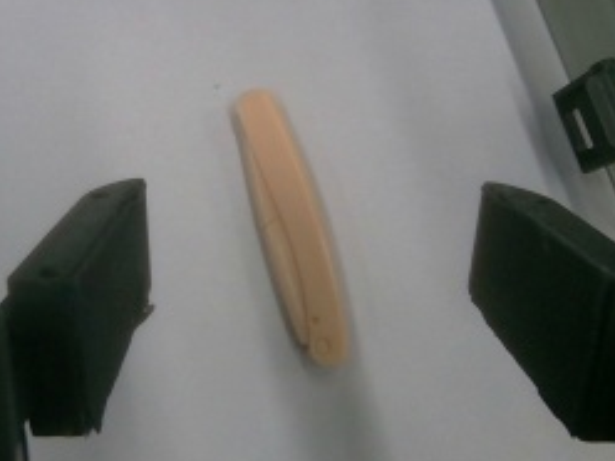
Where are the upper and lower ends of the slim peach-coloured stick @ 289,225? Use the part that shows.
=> 250,90 and 330,367
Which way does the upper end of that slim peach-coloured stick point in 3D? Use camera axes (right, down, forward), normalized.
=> [-0.28, -0.95, 0.12]
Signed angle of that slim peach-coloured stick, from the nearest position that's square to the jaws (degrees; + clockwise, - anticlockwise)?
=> -18
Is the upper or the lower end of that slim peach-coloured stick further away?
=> the upper end
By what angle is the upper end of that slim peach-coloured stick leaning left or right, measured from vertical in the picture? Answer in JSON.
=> {"direction": "left", "degrees": 16}
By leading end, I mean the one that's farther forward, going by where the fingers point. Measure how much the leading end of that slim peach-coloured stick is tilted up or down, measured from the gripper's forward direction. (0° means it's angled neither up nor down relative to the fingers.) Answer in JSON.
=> {"direction": "up", "degrees": 58}
